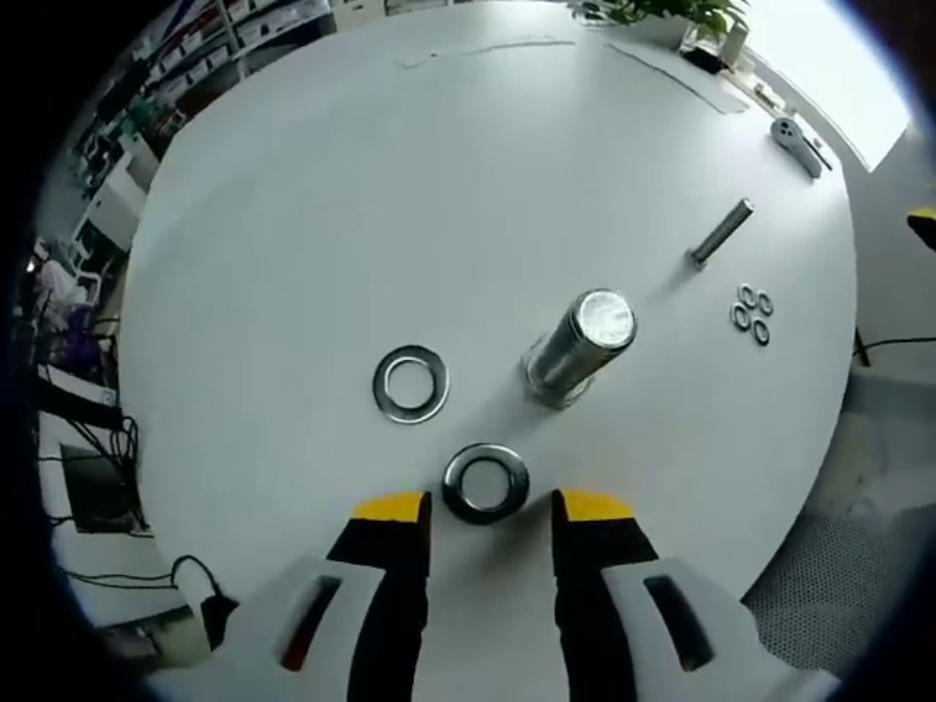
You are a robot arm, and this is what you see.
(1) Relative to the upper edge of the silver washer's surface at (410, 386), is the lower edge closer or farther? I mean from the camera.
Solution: closer
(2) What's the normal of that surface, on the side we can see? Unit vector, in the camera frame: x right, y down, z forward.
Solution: (-0.05, -0.29, -0.96)
